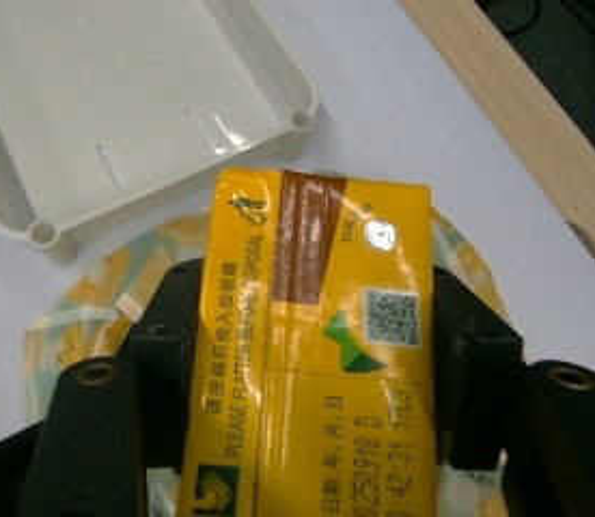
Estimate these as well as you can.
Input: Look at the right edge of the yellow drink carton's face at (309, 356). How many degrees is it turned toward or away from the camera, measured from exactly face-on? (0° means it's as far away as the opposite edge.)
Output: Away by 7 degrees
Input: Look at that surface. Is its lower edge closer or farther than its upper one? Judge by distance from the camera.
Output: Closer
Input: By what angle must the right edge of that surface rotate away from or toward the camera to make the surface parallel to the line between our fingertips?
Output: 0 degrees
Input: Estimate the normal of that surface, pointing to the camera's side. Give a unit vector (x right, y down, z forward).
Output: x=0.09, y=-0.34, z=-0.94
